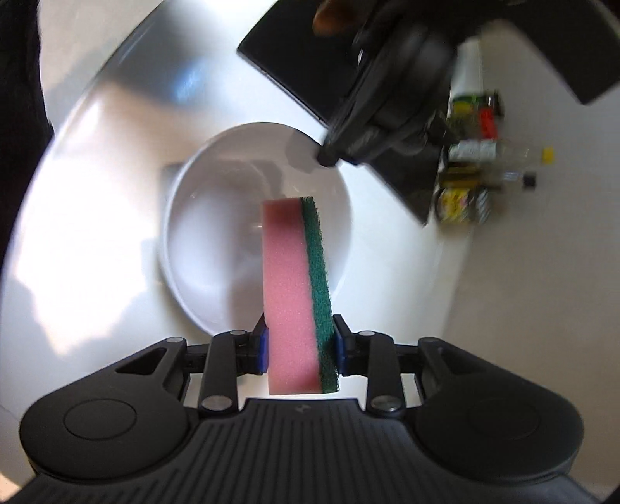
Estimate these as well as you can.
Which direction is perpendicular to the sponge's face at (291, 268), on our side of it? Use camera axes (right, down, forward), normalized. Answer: x=-0.01, y=-0.50, z=-0.87
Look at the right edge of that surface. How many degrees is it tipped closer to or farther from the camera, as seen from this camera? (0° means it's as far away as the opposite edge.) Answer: 4 deg closer
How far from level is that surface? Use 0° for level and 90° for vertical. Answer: 54 deg
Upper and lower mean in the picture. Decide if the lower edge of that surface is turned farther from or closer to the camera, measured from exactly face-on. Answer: closer
